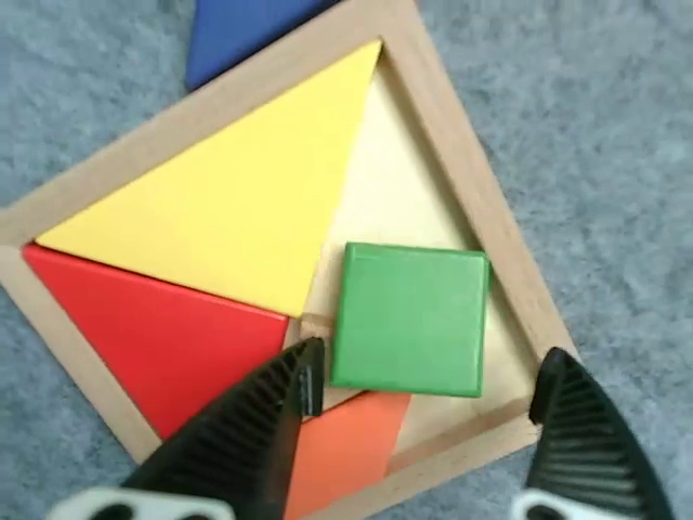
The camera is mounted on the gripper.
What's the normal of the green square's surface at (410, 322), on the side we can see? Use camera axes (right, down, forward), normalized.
[-0.06, 0.03, -1.00]
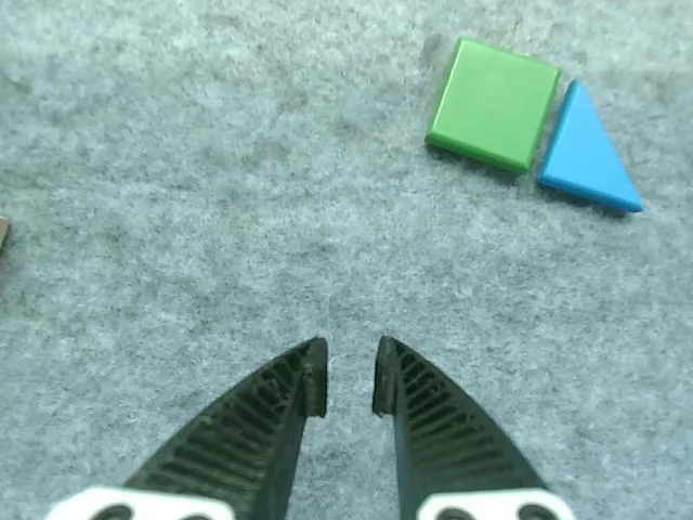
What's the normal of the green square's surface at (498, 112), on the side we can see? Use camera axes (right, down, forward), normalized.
[-0.06, -0.14, -0.99]
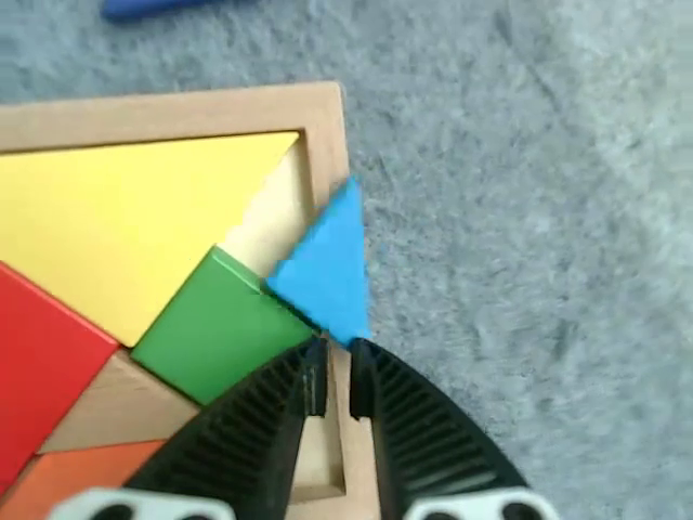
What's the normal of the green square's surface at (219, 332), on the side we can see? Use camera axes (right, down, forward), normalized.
[0.09, 0.22, -0.97]
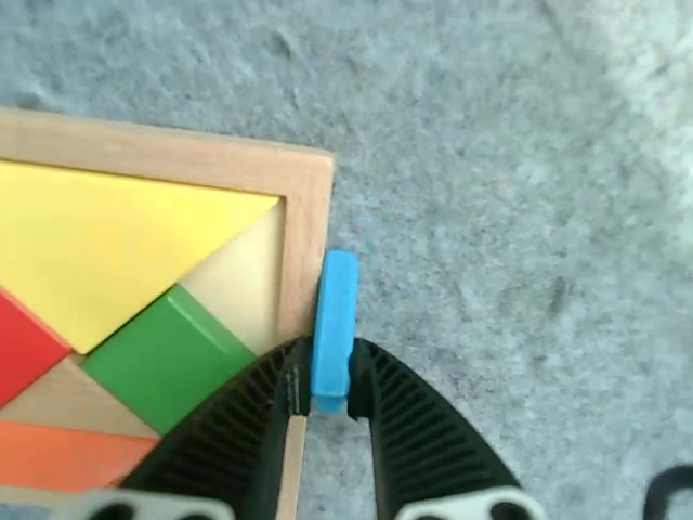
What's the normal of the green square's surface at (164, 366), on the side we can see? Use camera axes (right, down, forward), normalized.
[-0.04, 0.33, -0.94]
